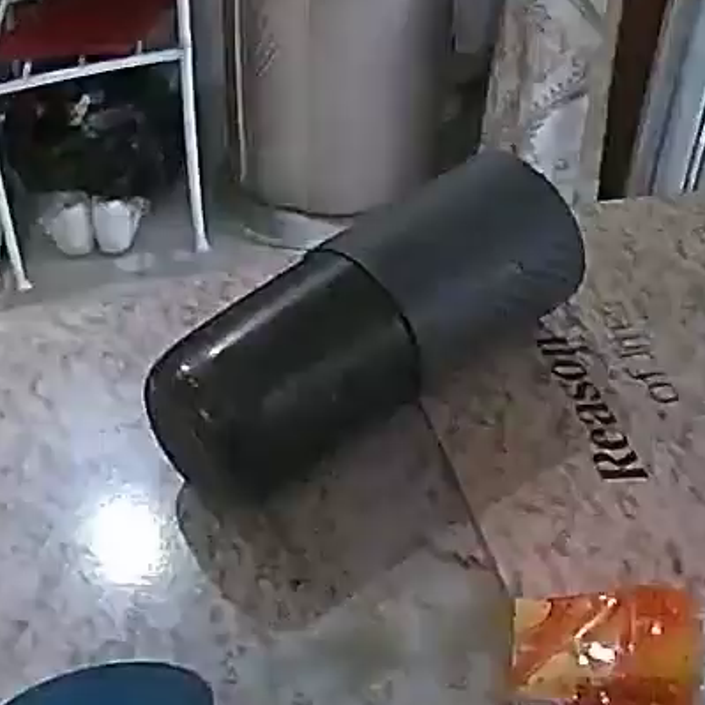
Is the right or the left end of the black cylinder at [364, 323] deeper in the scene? Right.
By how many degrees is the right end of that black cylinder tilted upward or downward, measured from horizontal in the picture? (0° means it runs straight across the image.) Up by 33°.
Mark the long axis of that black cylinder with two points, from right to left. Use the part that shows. [565, 200] and [170, 459]
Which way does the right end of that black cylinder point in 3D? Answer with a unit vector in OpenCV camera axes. [0.75, -0.51, 0.41]
